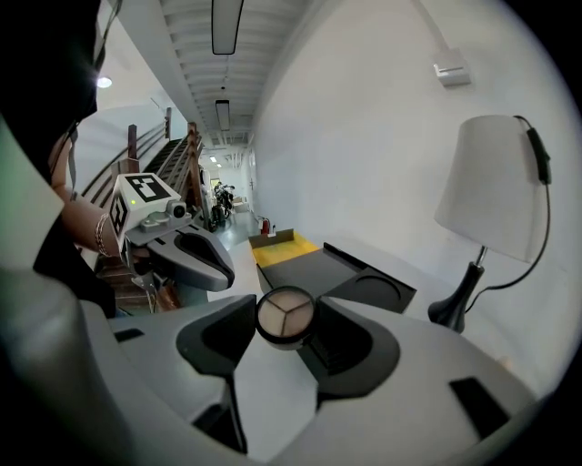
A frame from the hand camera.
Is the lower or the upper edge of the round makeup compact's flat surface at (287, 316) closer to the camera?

The lower edge

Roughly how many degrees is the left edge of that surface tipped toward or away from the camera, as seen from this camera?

Away from the camera by 5°

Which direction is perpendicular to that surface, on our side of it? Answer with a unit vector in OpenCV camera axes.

(-0.06, -0.82, -0.57)

